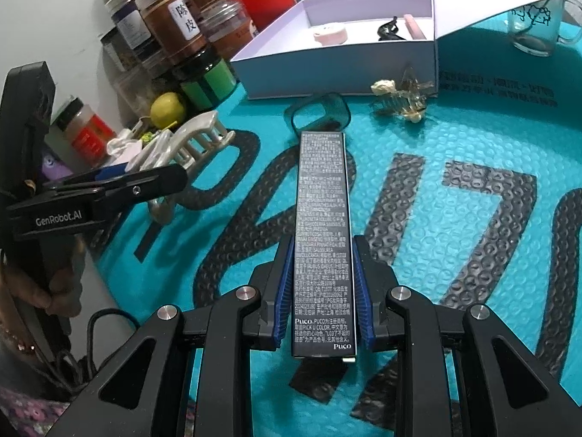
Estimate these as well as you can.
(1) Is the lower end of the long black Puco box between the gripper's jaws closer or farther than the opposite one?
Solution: Closer
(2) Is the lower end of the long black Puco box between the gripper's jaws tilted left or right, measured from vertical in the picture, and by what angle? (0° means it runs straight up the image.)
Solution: 0 degrees
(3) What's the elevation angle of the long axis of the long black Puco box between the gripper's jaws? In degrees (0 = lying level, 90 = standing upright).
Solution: 3 degrees
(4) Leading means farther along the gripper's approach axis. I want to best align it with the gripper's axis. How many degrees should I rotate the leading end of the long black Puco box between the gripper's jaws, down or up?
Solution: Turn it down by 38 degrees
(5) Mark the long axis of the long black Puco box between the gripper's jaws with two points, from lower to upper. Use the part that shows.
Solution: (x=322, y=359) and (x=323, y=132)
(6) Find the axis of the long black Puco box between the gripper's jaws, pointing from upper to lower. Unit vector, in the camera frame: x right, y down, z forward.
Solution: (-0.07, 0.89, -0.45)
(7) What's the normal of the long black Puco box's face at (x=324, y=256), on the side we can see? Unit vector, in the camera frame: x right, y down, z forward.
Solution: (-0.09, -0.46, -0.88)
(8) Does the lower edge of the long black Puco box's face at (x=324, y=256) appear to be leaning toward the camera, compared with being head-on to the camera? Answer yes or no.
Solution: Yes
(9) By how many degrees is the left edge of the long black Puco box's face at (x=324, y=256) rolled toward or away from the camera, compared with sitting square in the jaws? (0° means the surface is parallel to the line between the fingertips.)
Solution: 0 degrees
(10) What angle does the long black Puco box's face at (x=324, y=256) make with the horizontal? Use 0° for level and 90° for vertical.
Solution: 17 degrees
